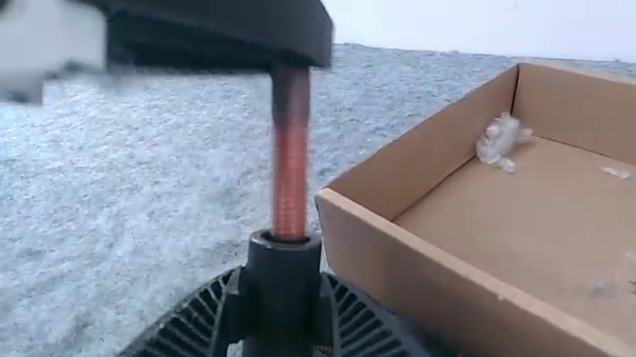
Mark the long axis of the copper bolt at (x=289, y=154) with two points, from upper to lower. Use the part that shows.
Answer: (x=291, y=67) and (x=287, y=240)
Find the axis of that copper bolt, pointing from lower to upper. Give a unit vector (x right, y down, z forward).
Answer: [0.04, -0.97, -0.25]
